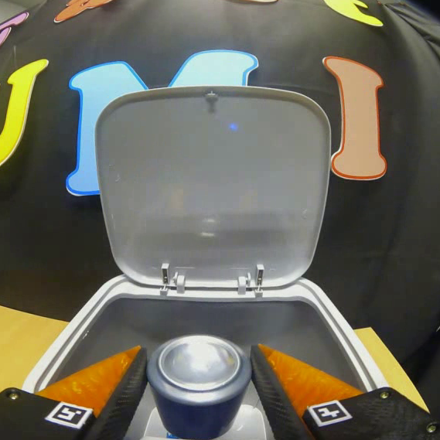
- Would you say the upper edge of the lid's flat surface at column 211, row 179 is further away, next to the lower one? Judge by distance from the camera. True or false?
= False
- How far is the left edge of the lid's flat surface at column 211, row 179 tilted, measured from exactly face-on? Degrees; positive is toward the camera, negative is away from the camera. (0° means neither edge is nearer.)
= 0
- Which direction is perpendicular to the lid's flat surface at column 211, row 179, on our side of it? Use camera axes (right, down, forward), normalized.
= x=0.03, y=0.36, z=-0.93
